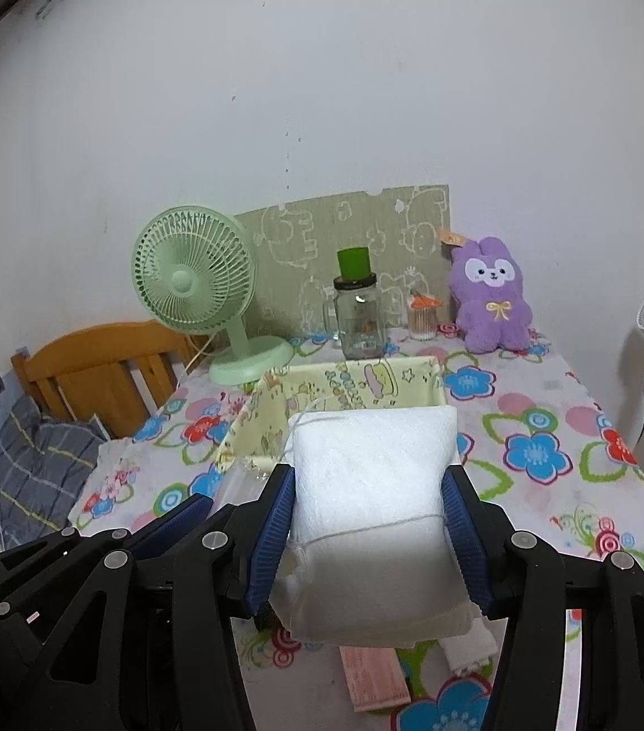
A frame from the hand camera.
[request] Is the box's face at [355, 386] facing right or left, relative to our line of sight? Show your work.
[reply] Normal (right, down, forward): x=-0.22, y=0.37, z=-0.90
Result: left
